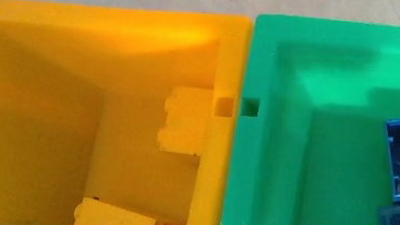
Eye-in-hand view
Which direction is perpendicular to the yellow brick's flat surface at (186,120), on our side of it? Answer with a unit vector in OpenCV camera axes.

[-0.45, -0.26, -0.85]

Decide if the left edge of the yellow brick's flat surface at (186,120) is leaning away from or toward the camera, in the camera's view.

away

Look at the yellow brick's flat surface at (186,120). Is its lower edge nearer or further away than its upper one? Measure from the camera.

nearer

